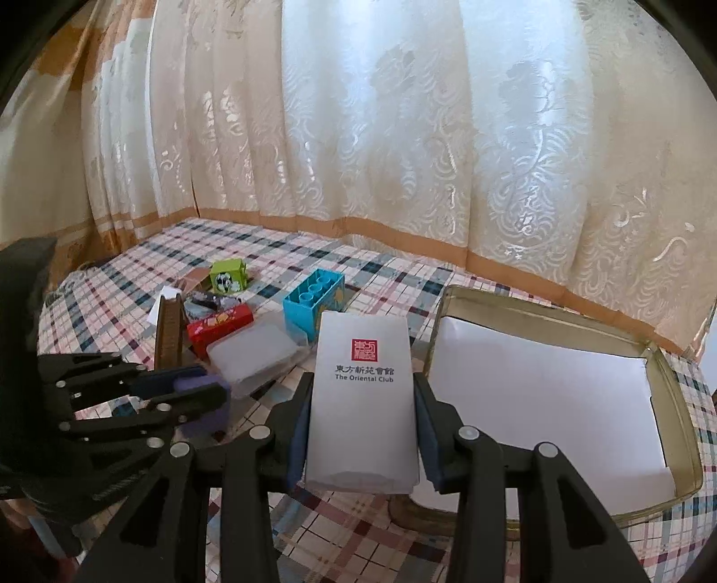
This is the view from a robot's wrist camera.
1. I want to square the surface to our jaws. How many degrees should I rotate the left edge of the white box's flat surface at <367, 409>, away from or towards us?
Turn it 3° away from us.
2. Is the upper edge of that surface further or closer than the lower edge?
Further.
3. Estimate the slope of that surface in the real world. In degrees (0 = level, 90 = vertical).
13°.
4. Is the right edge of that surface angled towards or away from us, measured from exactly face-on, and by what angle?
5° away from us.
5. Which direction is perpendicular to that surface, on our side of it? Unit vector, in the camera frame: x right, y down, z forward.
[0.06, -0.67, -0.74]
